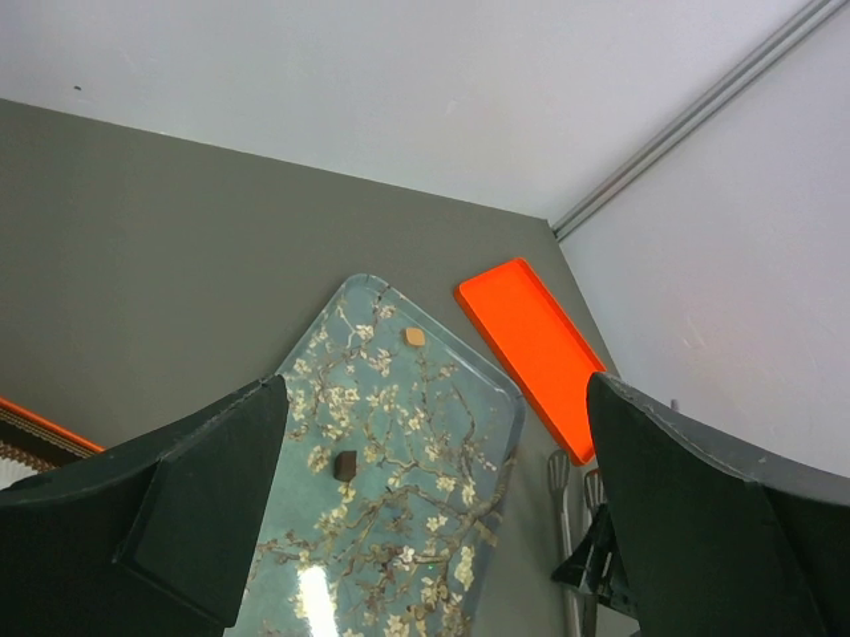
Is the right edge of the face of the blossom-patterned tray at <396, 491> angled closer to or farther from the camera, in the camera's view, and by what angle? 31° farther from the camera
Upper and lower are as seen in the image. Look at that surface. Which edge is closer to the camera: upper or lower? The lower edge
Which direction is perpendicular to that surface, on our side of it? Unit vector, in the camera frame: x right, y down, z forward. x=0.54, y=-0.50, z=-0.68
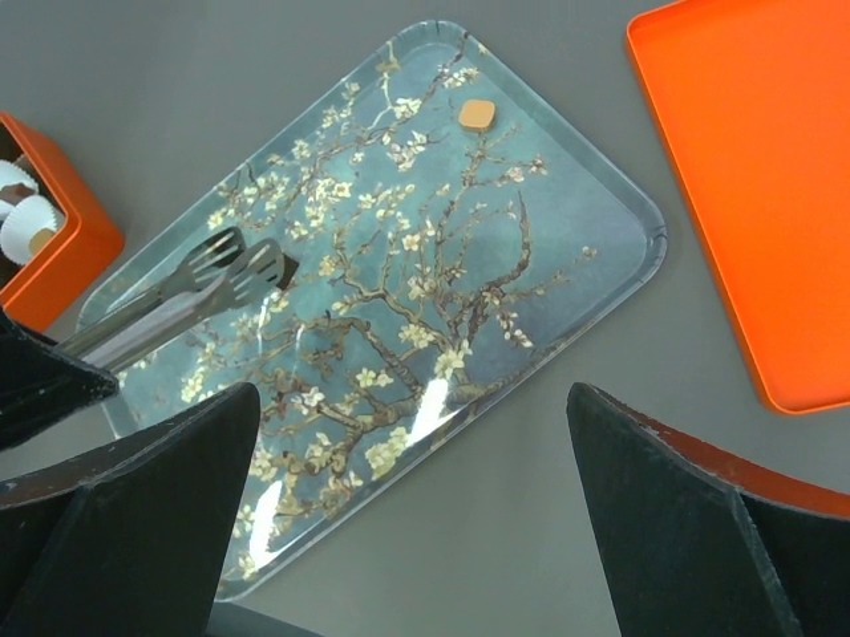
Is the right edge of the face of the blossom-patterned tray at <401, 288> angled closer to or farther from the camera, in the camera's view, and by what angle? 18° closer to the camera
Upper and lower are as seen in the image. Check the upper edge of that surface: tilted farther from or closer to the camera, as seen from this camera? Farther from the camera
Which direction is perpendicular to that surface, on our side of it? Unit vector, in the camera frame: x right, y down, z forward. x=-0.25, y=-0.24, z=-0.94
